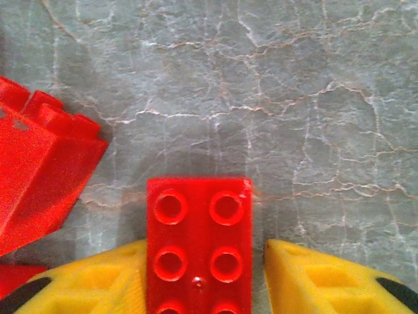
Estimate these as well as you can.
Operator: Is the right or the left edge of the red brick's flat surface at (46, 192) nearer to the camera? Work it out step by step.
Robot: Normal (right, down, forward): x=0.86, y=0.51, z=-0.05
Result: left
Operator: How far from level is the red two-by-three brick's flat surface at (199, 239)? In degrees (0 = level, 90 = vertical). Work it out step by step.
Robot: Normal (right, down, forward): x=-0.03, y=0.01, z=-1.00
Up: x=-0.05, y=0.00, z=-1.00
Result: 1°
